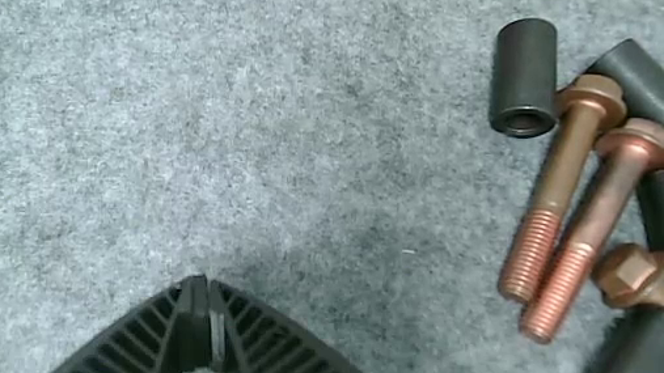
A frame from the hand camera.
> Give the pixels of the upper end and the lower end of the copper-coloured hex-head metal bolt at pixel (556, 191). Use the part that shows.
(602, 76) and (512, 299)
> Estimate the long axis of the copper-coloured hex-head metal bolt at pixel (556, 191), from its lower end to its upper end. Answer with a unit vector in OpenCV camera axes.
[0.43, -0.84, 0.33]
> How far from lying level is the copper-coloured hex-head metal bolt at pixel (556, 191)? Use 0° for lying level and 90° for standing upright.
5 degrees
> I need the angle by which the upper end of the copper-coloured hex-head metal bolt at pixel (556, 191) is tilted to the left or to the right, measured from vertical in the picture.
22 degrees right
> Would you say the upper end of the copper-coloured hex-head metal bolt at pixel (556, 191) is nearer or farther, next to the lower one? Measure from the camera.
Farther
